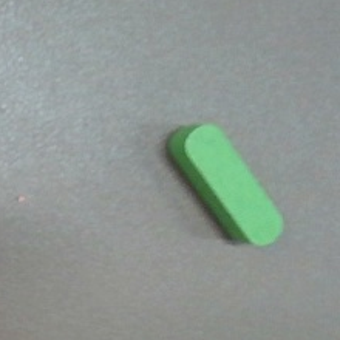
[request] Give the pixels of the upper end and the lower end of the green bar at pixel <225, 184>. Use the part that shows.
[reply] <183, 126> and <270, 244>
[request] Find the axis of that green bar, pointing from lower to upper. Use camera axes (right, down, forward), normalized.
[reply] x=-0.55, y=-0.78, z=-0.30
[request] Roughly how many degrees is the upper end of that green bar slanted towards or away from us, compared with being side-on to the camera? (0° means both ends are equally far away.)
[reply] 21° towards us.
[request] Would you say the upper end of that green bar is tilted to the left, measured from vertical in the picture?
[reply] Yes.
